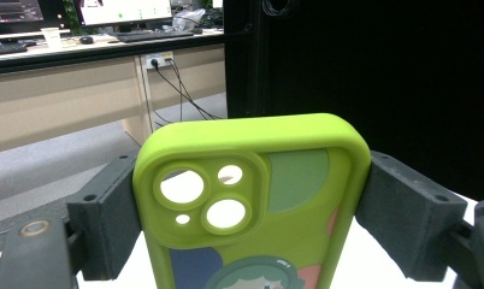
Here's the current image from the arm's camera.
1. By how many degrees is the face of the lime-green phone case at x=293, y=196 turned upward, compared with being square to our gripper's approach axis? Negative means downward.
-7
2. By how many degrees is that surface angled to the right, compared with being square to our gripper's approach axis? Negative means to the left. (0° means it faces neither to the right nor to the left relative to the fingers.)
7
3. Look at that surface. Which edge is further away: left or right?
right
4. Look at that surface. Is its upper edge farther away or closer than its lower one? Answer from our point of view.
closer
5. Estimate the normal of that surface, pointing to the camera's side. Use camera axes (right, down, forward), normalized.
[0.17, 0.41, -0.90]
